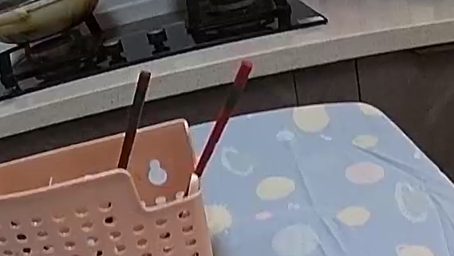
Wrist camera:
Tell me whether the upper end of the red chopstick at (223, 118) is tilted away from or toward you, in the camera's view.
toward me
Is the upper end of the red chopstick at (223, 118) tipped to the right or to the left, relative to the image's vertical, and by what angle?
to the right by 25 degrees
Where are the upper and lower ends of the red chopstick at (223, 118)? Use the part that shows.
(249, 60) and (195, 175)
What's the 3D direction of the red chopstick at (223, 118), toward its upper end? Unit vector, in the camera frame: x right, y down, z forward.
[0.38, -0.76, -0.53]
